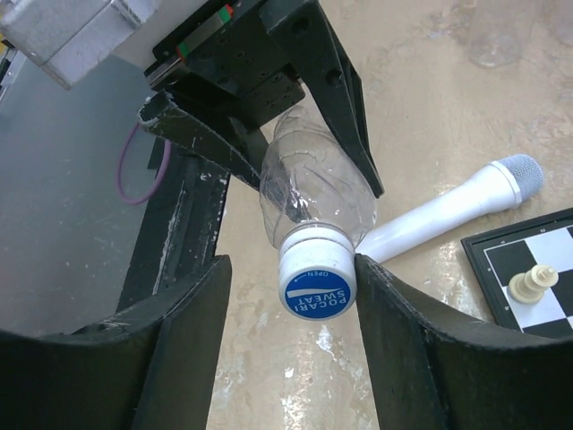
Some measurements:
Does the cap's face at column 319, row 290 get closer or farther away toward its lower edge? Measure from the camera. Farther away
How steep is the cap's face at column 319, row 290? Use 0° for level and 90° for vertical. 48°
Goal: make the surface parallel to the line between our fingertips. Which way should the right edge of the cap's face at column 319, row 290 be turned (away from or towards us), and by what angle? Turn it away from us by 5°
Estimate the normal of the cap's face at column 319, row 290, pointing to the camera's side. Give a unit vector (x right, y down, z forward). x=-0.11, y=0.41, z=-0.91
